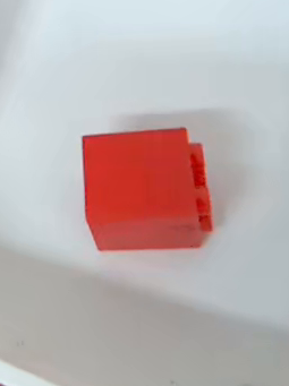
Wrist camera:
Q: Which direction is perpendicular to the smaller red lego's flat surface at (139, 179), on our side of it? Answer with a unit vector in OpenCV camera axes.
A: [-0.12, -0.36, -0.93]
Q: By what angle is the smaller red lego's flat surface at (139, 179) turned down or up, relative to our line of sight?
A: Up by 22°.
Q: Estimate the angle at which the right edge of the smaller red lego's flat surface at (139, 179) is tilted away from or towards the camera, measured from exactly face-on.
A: Towards by 8°.
